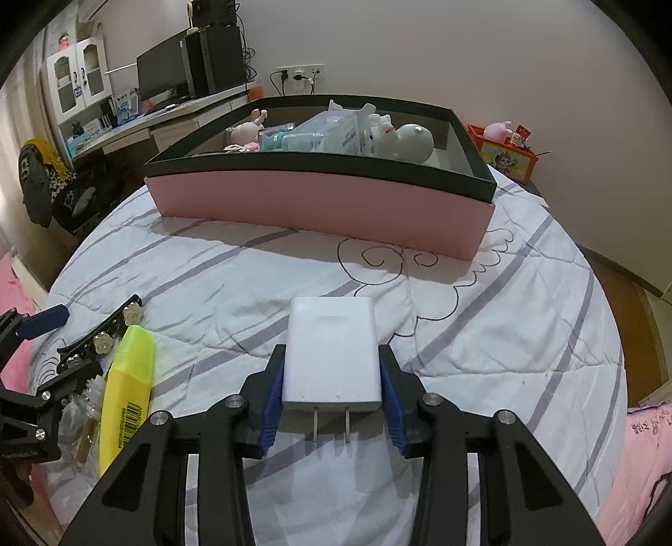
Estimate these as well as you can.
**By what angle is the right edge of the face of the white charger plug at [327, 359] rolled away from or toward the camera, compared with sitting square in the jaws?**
2° toward the camera

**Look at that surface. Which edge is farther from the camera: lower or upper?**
the upper edge

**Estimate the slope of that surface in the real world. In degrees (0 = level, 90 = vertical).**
2°

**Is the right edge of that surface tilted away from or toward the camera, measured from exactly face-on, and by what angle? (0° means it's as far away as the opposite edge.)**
2° toward the camera

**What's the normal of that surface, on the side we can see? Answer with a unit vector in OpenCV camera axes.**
(-0.01, -0.64, -0.77)

